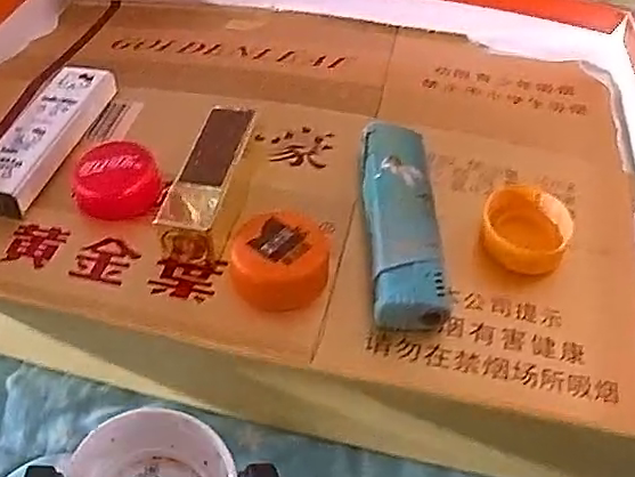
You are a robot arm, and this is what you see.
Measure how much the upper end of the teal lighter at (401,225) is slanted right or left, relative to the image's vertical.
Left by 8°
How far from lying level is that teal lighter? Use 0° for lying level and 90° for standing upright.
2°
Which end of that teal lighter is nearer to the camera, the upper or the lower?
Lower
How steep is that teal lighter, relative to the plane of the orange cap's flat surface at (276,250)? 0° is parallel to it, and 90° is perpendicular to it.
0°
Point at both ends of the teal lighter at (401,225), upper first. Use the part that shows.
(384,119) and (413,331)
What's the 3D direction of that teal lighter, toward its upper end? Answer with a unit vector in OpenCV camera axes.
x=-0.01, y=-0.73, z=0.69
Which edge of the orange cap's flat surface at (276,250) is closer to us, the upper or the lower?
Lower
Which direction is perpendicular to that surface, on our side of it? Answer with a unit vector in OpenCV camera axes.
x=0.03, y=-0.68, z=-0.73
